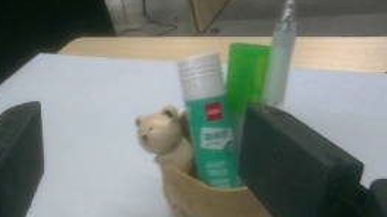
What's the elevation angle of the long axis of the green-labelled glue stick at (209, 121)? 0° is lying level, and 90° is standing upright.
56°
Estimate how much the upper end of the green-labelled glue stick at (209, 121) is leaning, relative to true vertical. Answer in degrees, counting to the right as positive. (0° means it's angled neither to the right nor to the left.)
2
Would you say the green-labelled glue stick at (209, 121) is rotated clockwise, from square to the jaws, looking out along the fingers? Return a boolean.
False
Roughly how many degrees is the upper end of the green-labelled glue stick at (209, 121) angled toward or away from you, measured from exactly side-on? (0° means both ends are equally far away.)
Toward by 9°
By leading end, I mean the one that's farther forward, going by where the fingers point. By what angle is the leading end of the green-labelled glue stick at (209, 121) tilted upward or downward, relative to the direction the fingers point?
Up by 74°
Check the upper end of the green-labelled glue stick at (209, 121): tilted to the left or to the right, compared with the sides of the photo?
Left
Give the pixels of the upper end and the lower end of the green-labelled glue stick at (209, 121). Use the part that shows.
(197, 56) and (222, 188)
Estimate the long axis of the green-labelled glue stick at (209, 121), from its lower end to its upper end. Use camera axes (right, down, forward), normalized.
x=-0.18, y=-0.98, z=-0.10
